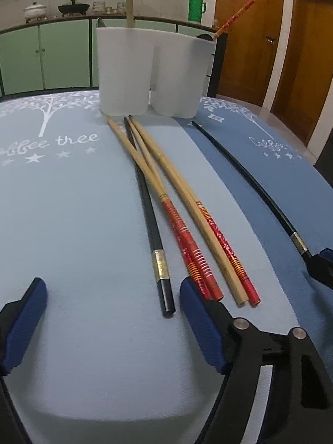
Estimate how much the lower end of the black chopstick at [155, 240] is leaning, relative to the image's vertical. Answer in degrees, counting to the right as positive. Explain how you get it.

Ends: lower [169, 316]; upper [137, 163]
Result: 12

